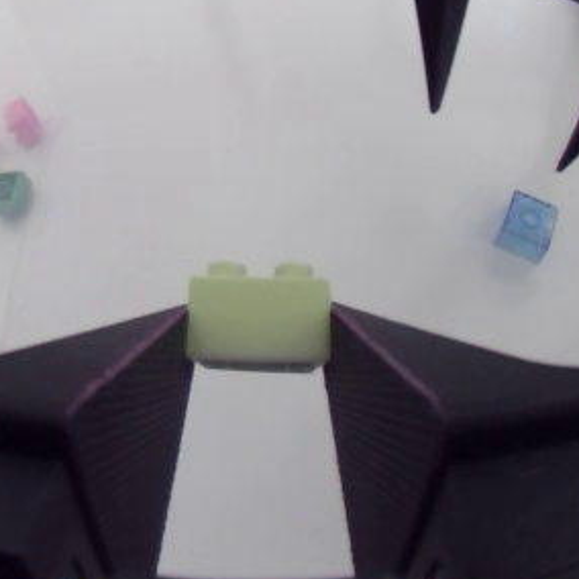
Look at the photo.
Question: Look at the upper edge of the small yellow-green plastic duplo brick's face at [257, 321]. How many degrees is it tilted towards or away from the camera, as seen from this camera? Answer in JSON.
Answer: {"direction": "away", "degrees": 1}

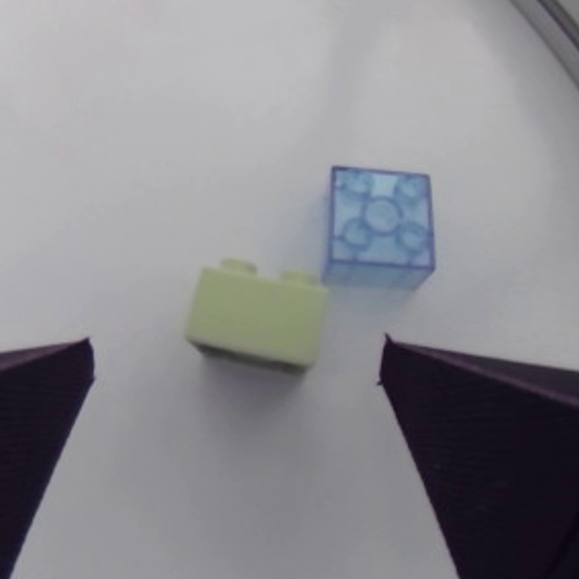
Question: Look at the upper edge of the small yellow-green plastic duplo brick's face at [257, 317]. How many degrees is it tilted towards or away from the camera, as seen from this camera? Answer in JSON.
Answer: {"direction": "away", "degrees": 13}

